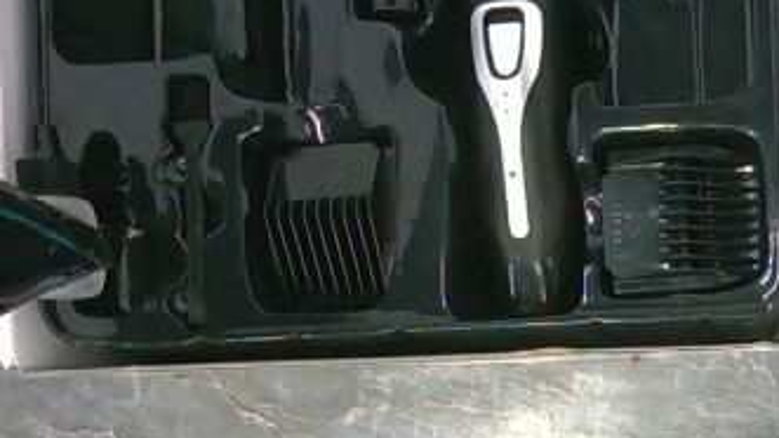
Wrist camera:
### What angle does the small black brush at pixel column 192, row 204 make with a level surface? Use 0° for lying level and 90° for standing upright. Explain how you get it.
Ends: upper column 186, row 76; lower column 198, row 326
Axis, lower to upper (right, down, forward): (-0.02, -0.97, 0.22)
Up: (-0.43, -0.18, -0.89)
Result: 1°

